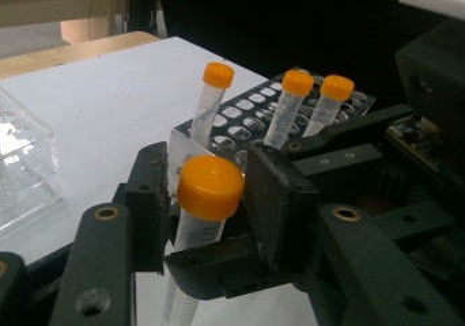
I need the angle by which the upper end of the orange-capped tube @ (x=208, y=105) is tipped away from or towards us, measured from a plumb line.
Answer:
1° away
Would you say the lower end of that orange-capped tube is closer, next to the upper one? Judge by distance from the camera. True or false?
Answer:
false
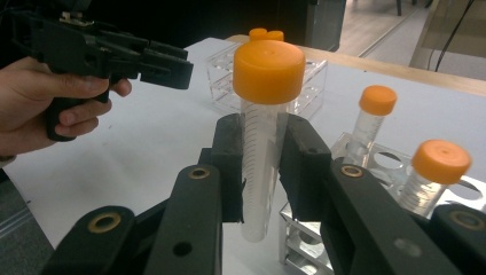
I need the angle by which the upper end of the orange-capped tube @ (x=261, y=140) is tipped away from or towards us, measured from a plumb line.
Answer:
4° towards
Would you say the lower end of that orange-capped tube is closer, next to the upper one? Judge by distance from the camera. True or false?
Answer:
false
